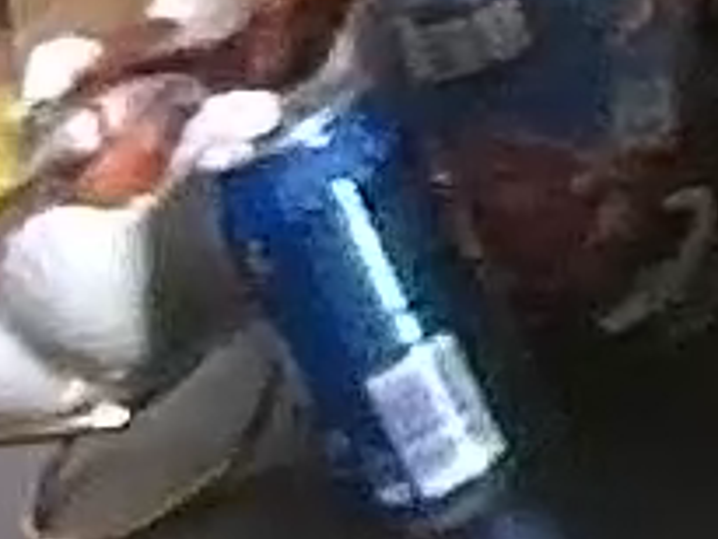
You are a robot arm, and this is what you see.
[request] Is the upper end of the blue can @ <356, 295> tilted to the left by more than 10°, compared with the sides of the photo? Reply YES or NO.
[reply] YES
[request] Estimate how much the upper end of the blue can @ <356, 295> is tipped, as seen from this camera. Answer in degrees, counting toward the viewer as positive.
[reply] 11
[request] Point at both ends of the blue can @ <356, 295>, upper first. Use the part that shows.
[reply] <269, 73> and <454, 513>
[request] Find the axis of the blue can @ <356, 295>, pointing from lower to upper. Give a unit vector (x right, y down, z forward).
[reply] (-0.42, -0.89, -0.19)
